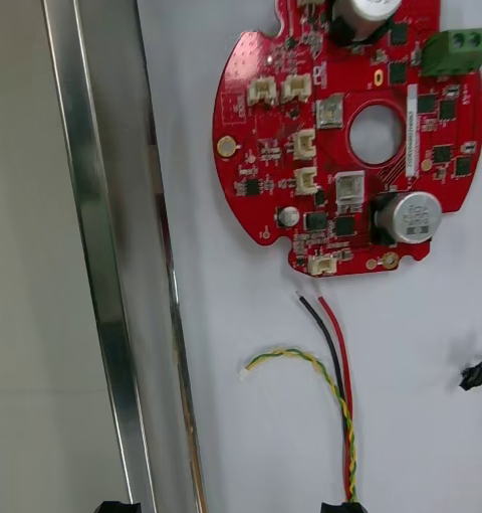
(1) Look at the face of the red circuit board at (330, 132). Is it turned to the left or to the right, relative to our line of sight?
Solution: To the right
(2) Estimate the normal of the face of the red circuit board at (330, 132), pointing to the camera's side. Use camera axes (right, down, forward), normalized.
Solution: (0.10, 0.11, -0.99)
